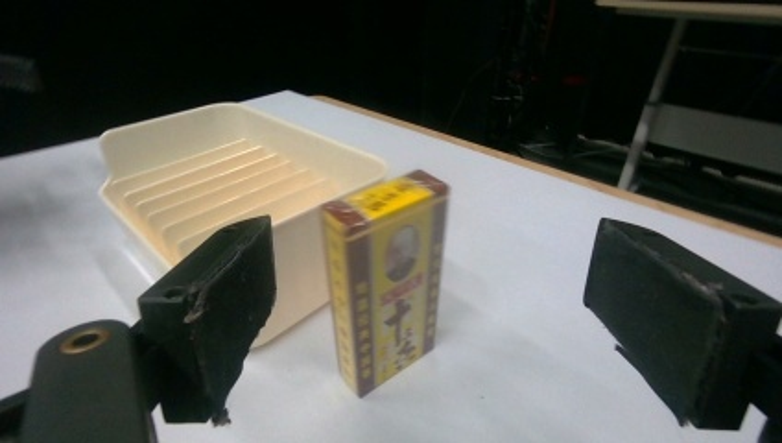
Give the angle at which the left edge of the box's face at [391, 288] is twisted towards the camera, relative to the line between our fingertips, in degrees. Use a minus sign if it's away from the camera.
36

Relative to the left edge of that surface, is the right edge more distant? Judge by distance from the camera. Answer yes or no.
Yes

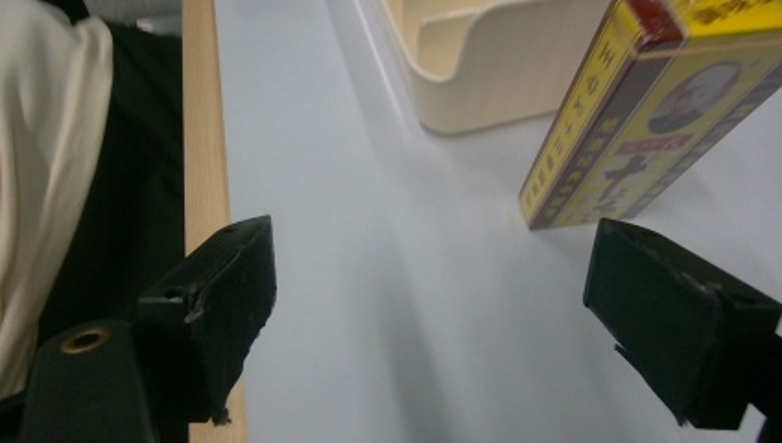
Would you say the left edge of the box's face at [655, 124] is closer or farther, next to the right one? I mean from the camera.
Closer

